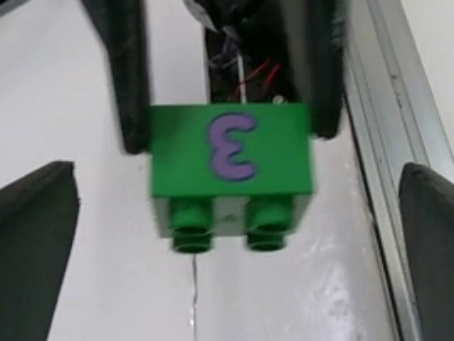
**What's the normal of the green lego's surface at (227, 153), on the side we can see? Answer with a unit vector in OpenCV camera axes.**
(0.02, -0.26, -0.97)

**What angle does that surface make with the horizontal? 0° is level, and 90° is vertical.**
37 degrees

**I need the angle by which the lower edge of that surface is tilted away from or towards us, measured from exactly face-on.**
Towards by 17 degrees

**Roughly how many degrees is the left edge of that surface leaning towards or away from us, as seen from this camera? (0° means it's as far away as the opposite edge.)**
Towards by 1 degree

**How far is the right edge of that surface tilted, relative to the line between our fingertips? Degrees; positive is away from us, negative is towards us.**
4

